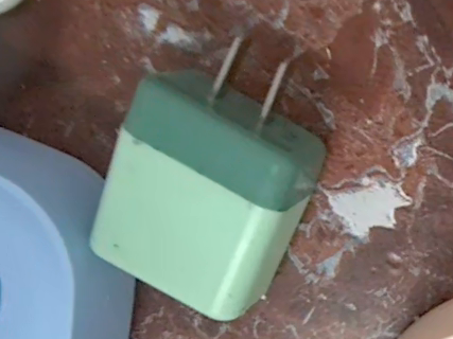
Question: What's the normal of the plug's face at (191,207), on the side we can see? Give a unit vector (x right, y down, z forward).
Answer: (-0.44, 0.22, -0.87)

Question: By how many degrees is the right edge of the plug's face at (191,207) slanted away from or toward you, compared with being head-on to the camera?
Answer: 29 deg toward me.

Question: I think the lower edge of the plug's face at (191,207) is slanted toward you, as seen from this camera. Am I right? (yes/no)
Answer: No.

